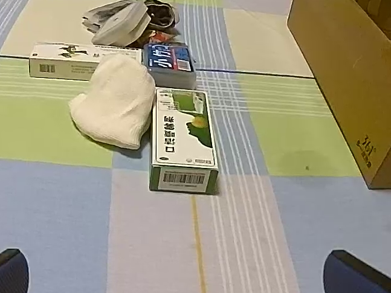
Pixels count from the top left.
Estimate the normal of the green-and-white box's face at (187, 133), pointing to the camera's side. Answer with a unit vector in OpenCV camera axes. [0.16, -0.74, -0.65]
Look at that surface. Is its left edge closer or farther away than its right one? Closer.
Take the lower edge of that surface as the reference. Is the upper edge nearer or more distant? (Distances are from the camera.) More distant.
